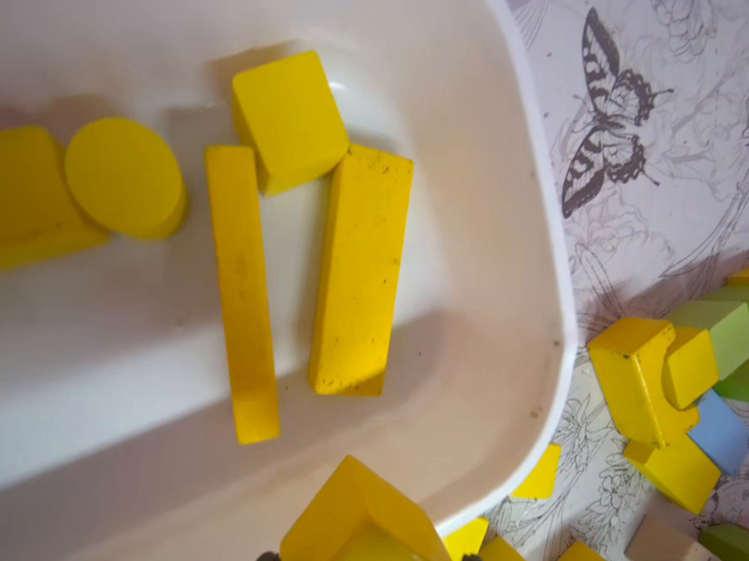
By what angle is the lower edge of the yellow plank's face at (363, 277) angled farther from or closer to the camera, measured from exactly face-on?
1 degree closer
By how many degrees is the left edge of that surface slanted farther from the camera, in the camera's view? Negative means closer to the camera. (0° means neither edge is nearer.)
-18
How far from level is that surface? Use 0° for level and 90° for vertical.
2 degrees
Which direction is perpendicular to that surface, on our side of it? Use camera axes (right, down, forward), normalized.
(0.33, -0.01, -0.94)
